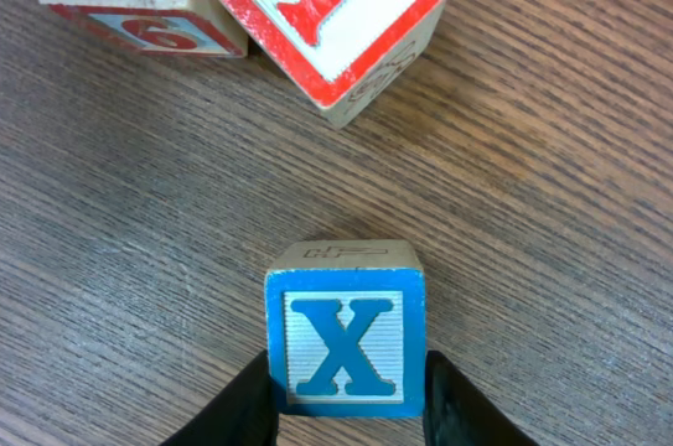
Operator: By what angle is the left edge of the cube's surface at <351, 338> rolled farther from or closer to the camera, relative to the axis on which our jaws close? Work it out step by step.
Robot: Normal (right, down, forward): x=-0.08, y=0.12, z=-0.99
Line between the fingertips: x=1.00, y=0.01, z=-0.04
Result: farther by 2°
